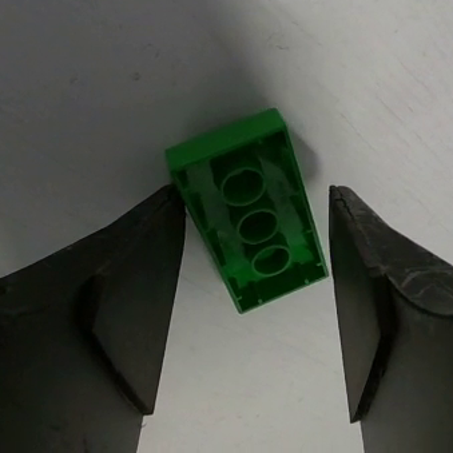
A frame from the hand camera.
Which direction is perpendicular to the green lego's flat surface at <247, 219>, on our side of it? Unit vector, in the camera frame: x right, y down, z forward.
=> x=0.18, y=0.64, z=-0.74
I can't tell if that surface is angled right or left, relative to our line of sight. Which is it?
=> right
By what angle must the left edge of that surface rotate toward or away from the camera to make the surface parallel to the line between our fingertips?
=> turn it 15 degrees away from the camera
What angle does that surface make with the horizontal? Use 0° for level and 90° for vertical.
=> 3 degrees
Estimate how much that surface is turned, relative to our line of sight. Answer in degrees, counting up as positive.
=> -40
